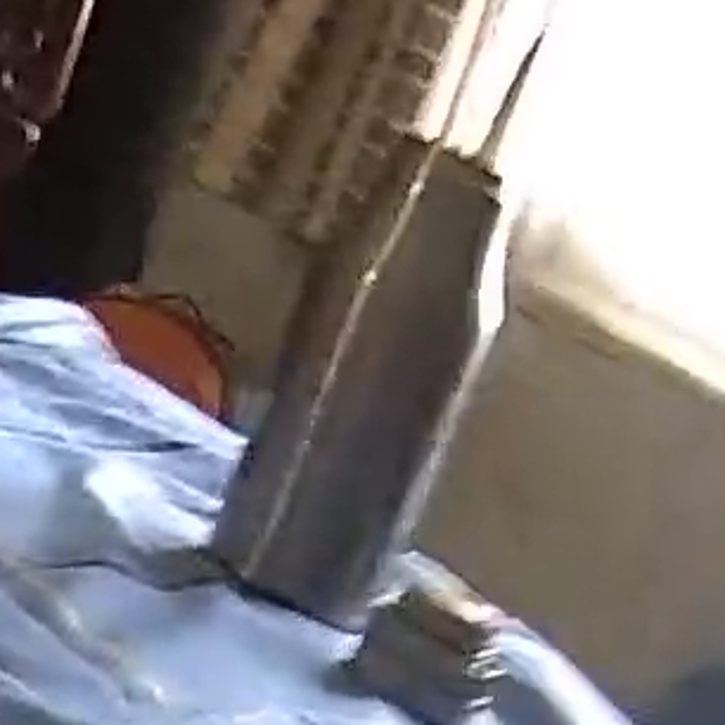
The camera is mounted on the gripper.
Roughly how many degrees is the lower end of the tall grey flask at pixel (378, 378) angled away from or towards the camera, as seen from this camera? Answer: 2° towards the camera.
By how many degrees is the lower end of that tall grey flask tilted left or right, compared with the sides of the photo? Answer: 24° left.
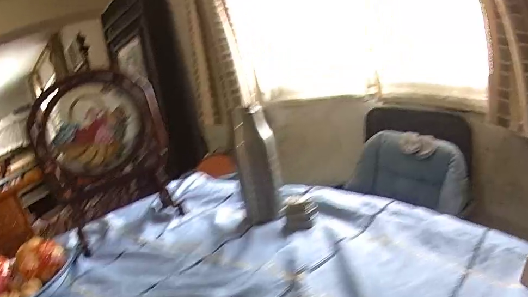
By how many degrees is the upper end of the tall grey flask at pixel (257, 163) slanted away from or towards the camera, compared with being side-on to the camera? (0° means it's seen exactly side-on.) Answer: 4° towards the camera.
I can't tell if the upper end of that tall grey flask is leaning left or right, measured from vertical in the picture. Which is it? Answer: Left.
